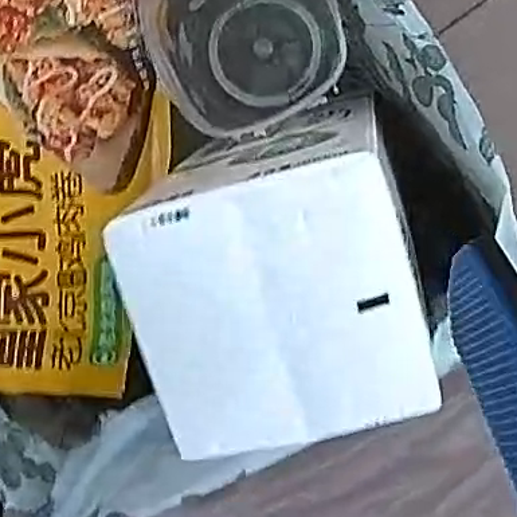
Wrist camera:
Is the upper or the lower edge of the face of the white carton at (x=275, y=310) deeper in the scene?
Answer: lower
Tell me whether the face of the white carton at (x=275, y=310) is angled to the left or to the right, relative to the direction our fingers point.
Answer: left
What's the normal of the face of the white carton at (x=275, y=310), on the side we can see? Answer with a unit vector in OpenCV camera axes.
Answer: (-0.10, 0.26, -0.96)
